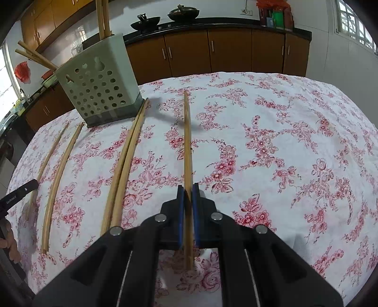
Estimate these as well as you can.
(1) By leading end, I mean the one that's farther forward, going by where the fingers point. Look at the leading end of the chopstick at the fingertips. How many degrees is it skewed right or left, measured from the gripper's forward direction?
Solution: 1 degree left
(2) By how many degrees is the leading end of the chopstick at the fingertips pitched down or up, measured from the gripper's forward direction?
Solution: 35 degrees up
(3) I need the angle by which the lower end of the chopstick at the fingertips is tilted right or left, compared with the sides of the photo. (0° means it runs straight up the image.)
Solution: 1 degree right
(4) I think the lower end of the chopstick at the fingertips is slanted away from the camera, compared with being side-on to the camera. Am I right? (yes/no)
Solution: no
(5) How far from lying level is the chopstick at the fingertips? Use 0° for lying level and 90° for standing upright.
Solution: 0 degrees
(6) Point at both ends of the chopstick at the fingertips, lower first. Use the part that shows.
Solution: (x=189, y=270) and (x=187, y=90)
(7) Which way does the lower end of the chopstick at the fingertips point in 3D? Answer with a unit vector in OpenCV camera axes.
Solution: (0.01, 0.76, -0.65)
